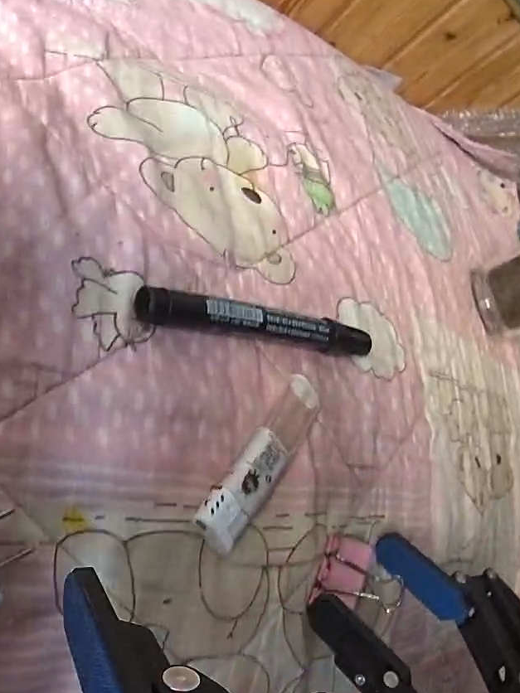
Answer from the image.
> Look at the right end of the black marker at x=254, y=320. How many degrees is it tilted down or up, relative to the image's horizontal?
11 deg down
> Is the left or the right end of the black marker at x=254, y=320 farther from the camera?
the right end
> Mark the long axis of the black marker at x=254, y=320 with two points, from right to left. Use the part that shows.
x=371, y=347 and x=133, y=301
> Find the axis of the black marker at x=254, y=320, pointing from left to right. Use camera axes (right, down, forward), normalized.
x=0.74, y=0.10, z=0.67
